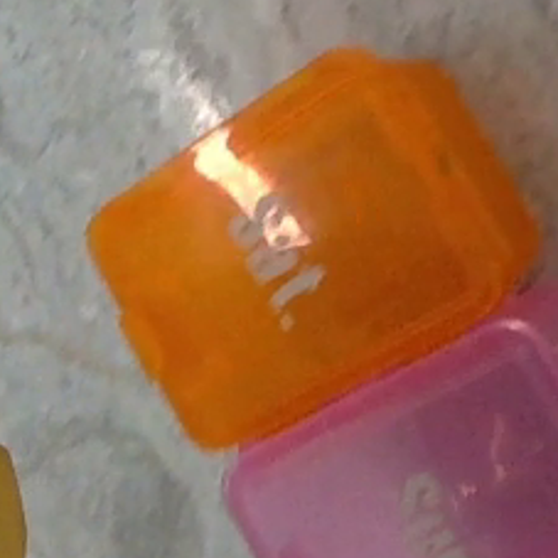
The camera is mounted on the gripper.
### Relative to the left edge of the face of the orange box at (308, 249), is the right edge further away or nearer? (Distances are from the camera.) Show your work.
Normal (right, down, forward): x=-0.41, y=0.24, z=-0.88
Result: nearer

